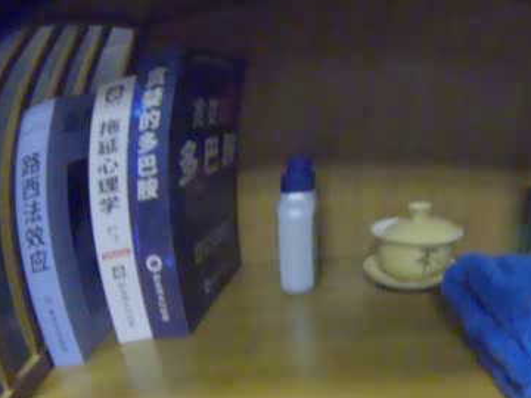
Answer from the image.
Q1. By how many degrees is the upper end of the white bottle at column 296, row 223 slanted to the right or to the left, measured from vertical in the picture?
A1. left by 1°

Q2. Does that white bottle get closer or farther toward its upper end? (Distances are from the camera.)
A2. closer

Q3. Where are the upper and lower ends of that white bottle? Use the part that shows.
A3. column 297, row 155 and column 299, row 293

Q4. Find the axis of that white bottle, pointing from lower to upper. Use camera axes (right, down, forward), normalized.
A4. [-0.08, -0.99, -0.12]

